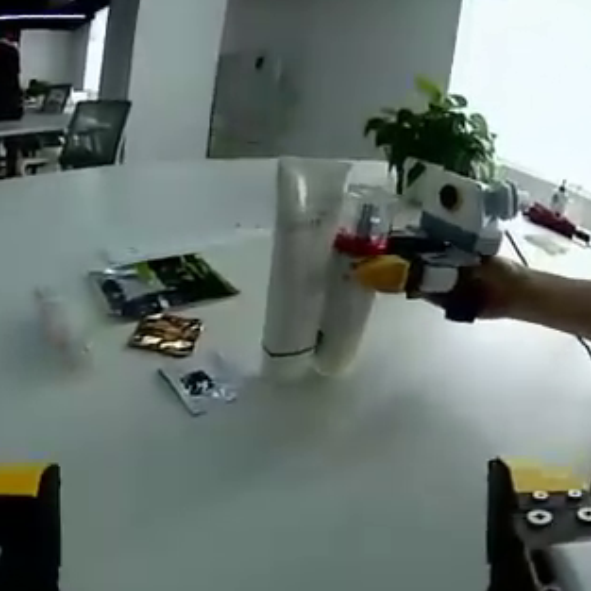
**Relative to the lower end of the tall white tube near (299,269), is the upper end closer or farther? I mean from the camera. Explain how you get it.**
Ends: upper (314,158); lower (283,379)
Axis, lower to upper (right, down, forward): [0.13, -0.88, -0.46]
Result: closer

